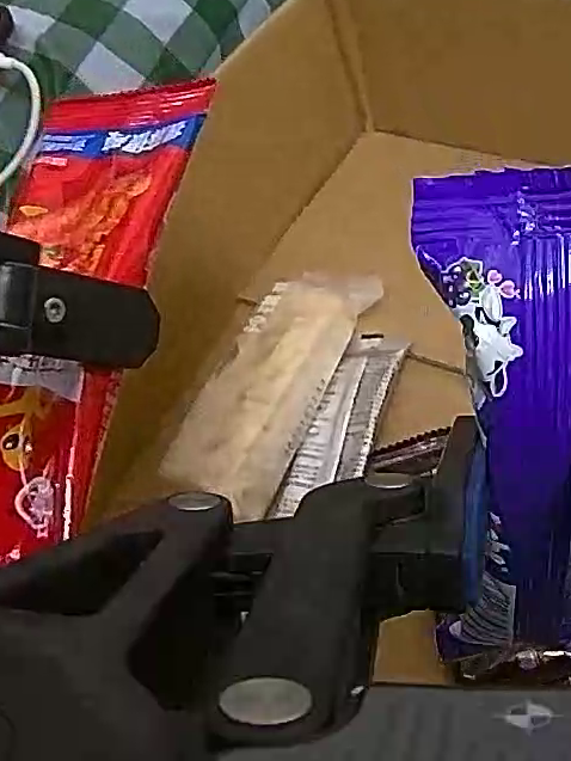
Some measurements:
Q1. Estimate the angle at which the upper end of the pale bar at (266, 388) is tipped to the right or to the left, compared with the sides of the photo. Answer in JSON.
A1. {"direction": "right", "degrees": 32}

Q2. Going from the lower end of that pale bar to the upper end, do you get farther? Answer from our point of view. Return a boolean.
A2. True

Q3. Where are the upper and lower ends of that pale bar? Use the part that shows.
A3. (348, 258) and (186, 520)

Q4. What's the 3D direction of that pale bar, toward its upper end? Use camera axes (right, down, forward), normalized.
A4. x=0.47, y=-0.76, z=0.46

